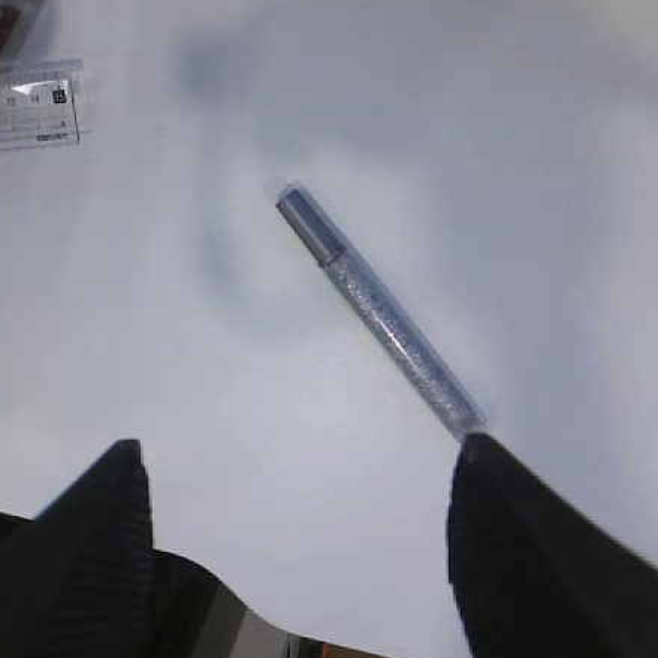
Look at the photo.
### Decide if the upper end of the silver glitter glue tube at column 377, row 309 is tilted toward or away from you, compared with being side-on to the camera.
toward me

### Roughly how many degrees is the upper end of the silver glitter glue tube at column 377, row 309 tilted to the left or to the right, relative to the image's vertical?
37° to the left

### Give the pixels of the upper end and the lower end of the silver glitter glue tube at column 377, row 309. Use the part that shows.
column 286, row 188 and column 472, row 433

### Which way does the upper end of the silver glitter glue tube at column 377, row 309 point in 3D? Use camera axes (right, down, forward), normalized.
x=-0.60, y=-0.79, z=-0.13

